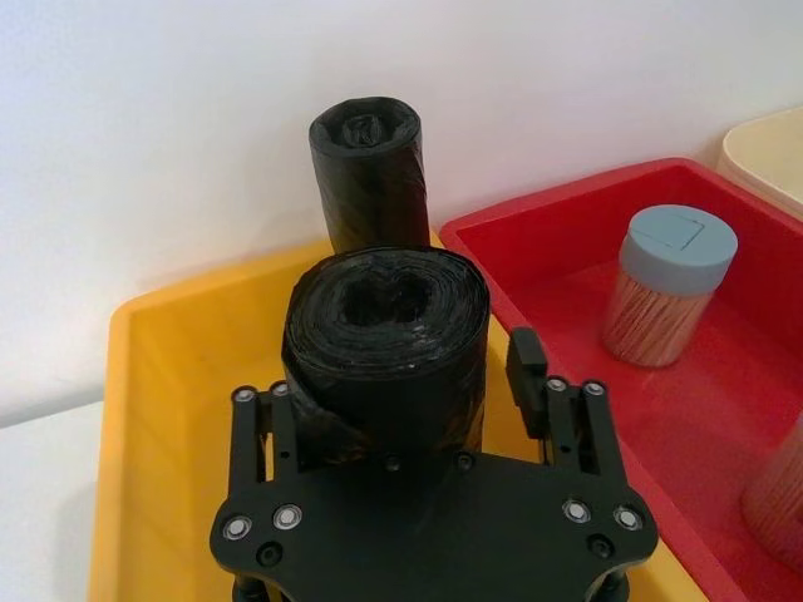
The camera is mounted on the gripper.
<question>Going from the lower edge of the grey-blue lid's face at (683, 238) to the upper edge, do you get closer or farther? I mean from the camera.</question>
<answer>farther</answer>
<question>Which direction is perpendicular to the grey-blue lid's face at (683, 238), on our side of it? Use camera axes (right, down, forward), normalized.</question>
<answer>[-0.13, -0.69, -0.71]</answer>
